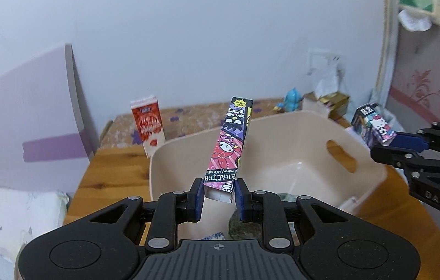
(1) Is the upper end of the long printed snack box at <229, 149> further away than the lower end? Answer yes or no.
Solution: Yes.
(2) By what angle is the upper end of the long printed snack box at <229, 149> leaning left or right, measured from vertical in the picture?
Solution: 16 degrees right.
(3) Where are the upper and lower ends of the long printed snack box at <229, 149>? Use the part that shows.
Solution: <244, 98> and <214, 200>
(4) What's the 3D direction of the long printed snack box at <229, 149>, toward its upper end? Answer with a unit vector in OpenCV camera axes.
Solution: [0.24, -0.70, 0.68]
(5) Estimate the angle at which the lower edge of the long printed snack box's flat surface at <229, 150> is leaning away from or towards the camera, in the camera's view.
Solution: 41 degrees towards.
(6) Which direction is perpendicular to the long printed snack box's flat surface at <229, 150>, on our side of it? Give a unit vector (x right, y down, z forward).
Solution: [-0.01, -0.70, -0.72]
